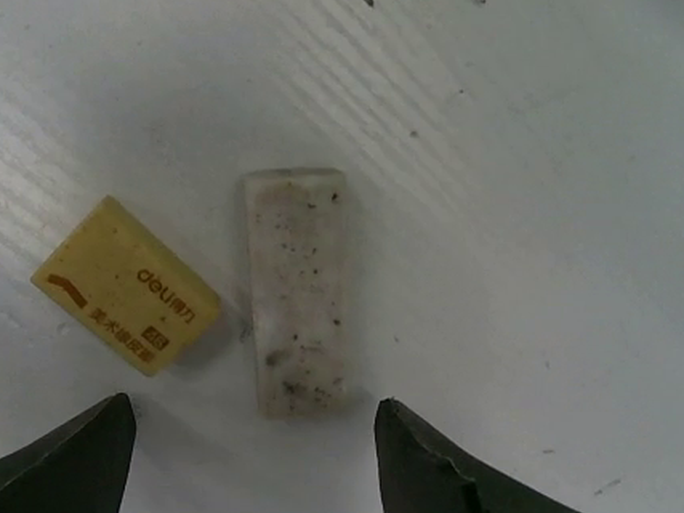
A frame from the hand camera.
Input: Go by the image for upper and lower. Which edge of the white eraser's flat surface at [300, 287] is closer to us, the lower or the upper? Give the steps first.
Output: Normal (right, down, forward): (0.14, 0.30, -0.94)
Result: Upper
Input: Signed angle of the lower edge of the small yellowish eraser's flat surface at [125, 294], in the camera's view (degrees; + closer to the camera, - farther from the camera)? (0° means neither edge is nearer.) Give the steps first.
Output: Normal (right, down, forward): (0.24, 0.26, -0.93)
Result: -18
